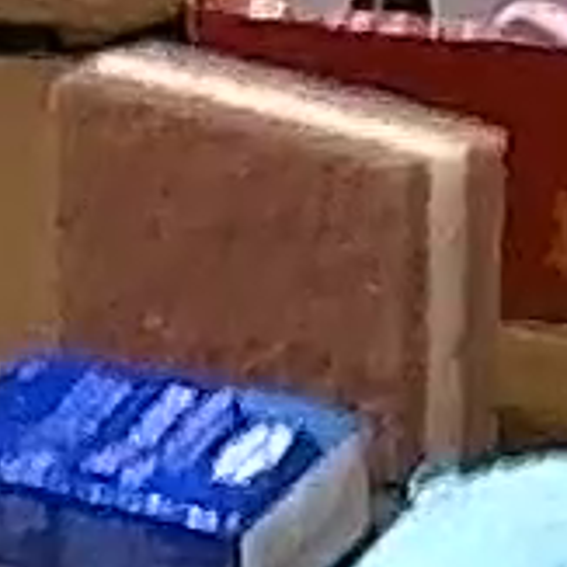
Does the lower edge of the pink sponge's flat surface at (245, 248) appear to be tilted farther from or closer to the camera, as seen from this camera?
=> farther from the camera
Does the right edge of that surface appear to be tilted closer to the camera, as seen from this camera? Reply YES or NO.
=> YES
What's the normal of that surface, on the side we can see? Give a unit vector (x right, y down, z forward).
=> (-0.65, 0.22, -0.73)
